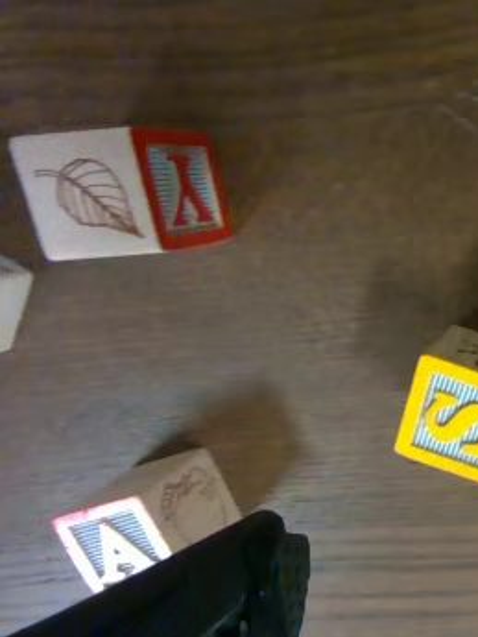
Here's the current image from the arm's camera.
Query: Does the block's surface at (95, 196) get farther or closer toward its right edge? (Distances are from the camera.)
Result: Closer
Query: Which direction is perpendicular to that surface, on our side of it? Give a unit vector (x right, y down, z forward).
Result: x=-0.51, y=0.23, z=-0.83
